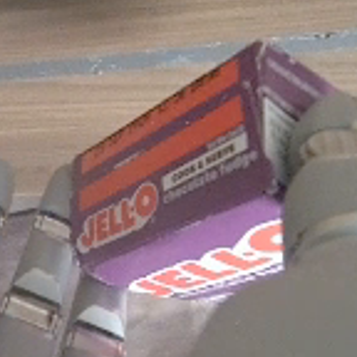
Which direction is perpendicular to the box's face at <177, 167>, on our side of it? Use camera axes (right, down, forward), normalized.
(-0.64, -0.33, -0.70)
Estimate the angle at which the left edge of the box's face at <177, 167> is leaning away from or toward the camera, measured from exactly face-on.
away by 43°
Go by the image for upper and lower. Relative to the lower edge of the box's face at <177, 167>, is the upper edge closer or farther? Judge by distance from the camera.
farther
